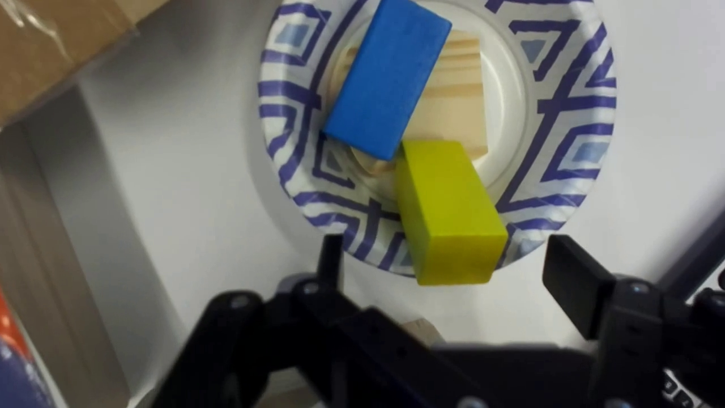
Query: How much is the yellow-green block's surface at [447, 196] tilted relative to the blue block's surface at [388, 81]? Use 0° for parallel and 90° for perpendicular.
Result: 56°.
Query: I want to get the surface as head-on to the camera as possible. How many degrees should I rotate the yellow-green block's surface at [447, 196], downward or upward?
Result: Turn it 53° down.
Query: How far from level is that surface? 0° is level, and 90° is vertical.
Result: 55°.
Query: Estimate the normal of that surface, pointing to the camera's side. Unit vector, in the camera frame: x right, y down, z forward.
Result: x=0.05, y=-0.78, z=-0.62
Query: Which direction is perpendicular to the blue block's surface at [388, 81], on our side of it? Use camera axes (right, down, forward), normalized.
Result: x=0.05, y=0.09, z=-0.99
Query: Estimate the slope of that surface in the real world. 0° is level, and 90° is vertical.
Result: 3°.
